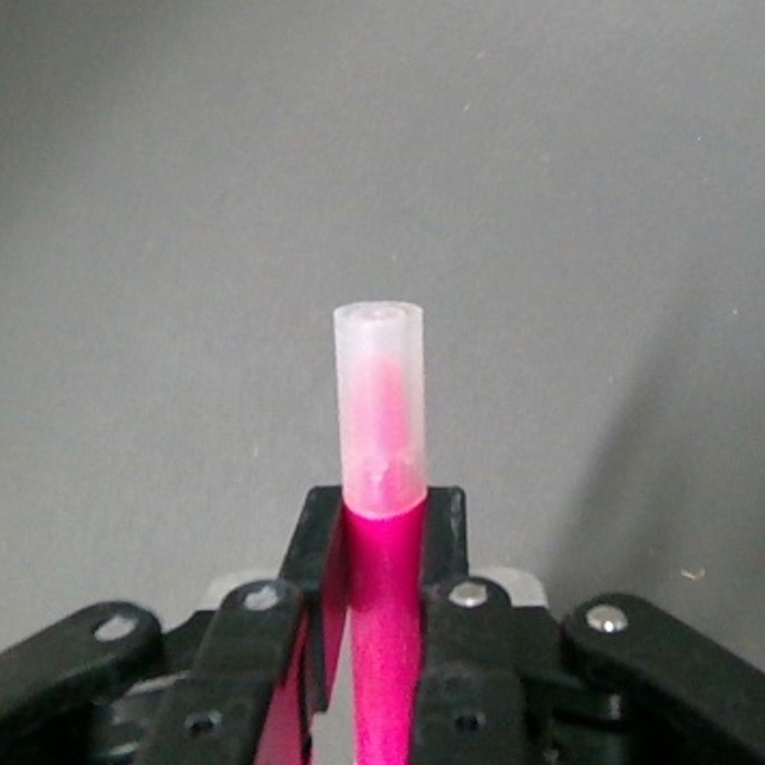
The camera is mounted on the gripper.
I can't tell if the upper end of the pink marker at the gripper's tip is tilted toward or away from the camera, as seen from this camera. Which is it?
Toward
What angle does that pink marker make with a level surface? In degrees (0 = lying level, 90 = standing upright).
24 degrees
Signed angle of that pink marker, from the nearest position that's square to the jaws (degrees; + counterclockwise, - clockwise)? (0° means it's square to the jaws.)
-2
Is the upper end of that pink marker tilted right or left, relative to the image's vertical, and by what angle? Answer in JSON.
{"direction": "none", "degrees": 0}
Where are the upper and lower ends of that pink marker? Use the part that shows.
(384, 303) and (385, 764)
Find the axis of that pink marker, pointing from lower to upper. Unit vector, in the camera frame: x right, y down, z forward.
x=-0.01, y=-0.96, z=-0.29
